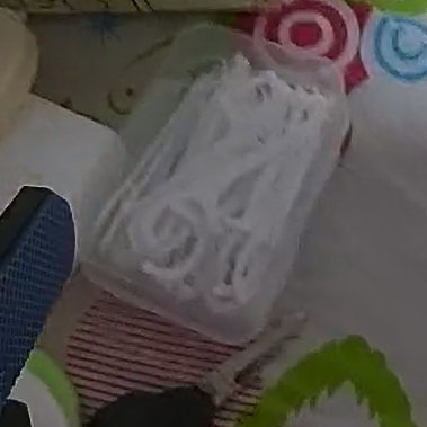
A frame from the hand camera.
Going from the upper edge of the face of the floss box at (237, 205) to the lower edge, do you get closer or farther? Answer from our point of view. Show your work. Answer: Normal (right, down, forward): [0.10, -0.36, -0.93]
Result: Closer
